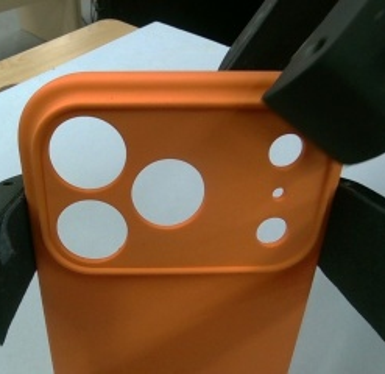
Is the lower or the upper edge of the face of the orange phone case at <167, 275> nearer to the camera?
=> the upper edge
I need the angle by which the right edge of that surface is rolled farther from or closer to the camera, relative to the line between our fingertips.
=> 1° farther from the camera
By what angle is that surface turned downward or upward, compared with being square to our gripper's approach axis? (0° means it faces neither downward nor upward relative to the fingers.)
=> 4° downward
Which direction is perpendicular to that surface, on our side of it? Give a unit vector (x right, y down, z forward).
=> (0.16, 0.36, -0.92)
